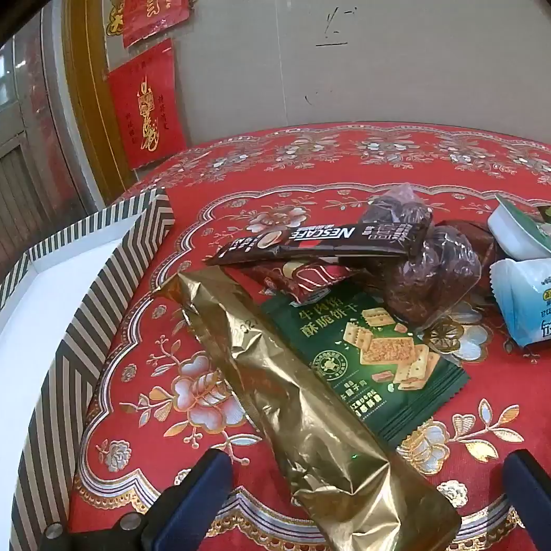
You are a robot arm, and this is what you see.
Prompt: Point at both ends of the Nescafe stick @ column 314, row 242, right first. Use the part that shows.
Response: column 425, row 239 and column 205, row 255

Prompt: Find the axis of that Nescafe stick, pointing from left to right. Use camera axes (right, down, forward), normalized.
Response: x=0.72, y=-0.01, z=-0.69

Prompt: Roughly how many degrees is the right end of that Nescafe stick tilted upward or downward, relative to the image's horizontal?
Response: 4° up.

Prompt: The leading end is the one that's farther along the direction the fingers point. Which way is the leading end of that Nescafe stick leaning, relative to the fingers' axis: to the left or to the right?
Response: Left.

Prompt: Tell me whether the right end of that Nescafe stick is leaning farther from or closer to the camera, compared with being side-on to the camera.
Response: Closer.

